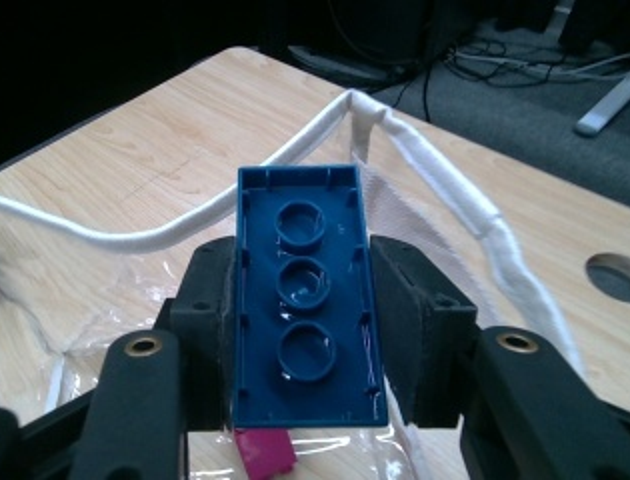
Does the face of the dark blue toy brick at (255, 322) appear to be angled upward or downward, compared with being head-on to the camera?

upward

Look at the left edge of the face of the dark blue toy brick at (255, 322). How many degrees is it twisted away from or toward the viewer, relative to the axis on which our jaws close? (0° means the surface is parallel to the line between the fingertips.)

3 degrees away from the viewer

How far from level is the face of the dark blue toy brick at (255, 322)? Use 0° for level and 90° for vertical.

12 degrees

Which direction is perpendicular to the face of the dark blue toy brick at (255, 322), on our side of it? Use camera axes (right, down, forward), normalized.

x=0.05, y=-0.47, z=-0.88

